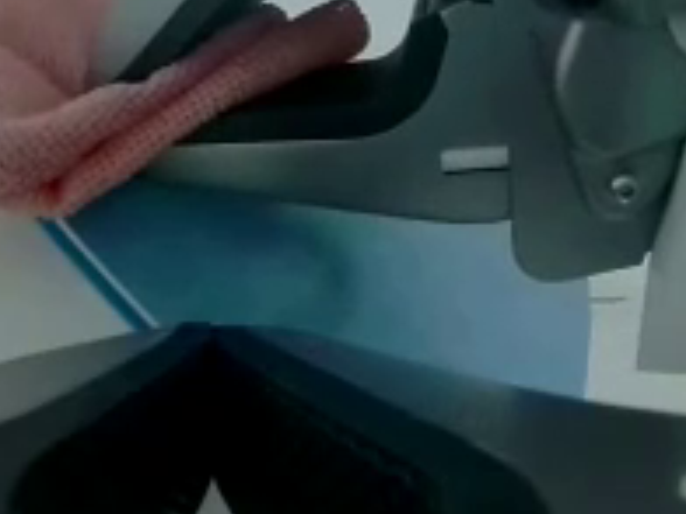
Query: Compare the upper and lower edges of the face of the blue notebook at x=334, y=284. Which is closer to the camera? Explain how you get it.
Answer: Normal (right, down, forward): [0.52, -0.53, -0.67]
Result: the lower edge
